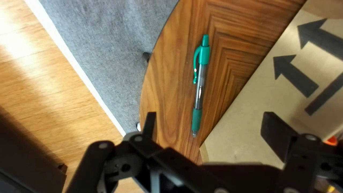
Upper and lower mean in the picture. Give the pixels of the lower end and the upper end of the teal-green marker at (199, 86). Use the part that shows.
(195, 137) and (203, 34)
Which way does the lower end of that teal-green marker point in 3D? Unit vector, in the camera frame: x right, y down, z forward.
[0.03, 0.80, 0.61]
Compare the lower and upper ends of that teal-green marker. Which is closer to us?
The upper end.
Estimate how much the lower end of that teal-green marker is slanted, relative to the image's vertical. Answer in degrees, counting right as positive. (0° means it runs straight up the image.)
-4
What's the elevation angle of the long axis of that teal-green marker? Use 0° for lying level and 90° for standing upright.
1 degree.
